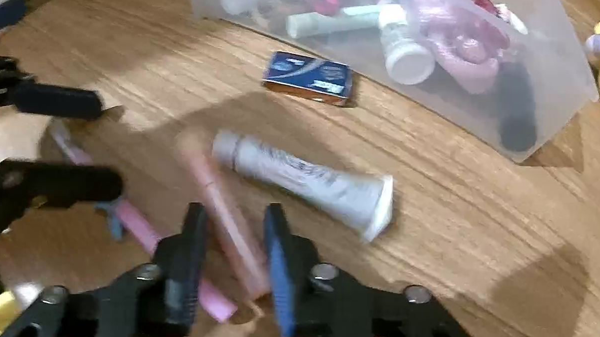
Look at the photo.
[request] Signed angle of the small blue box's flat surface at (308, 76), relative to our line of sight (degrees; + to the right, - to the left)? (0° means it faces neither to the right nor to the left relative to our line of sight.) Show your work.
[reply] Normal (right, down, forward): x=0.07, y=-0.48, z=-0.88
Result: 6
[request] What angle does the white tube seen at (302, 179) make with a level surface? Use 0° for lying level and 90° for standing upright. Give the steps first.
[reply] Ends: left (213, 141); right (391, 217)
Axis, right to left (right, down, forward): x=-0.91, y=-0.38, z=0.14
Up: x=0.09, y=-0.47, z=-0.88
Result: 1 degree.
